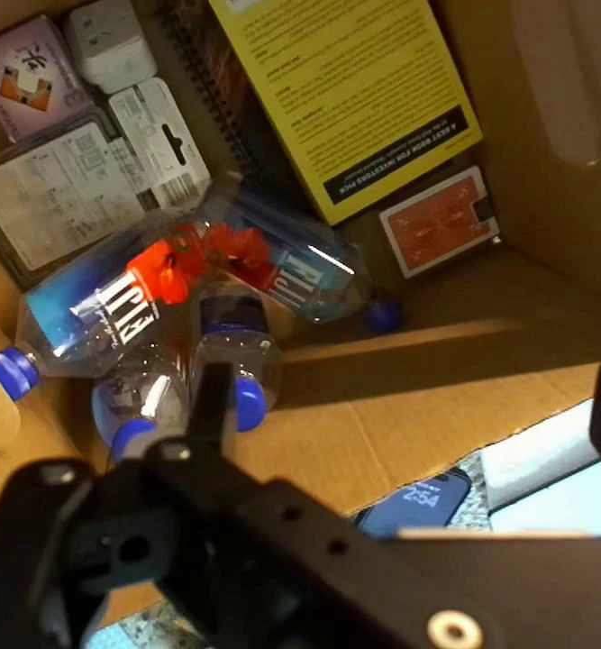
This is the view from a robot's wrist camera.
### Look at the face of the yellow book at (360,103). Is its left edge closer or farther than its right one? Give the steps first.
Normal (right, down, forward): x=0.12, y=0.37, z=-0.92
Result: Closer.

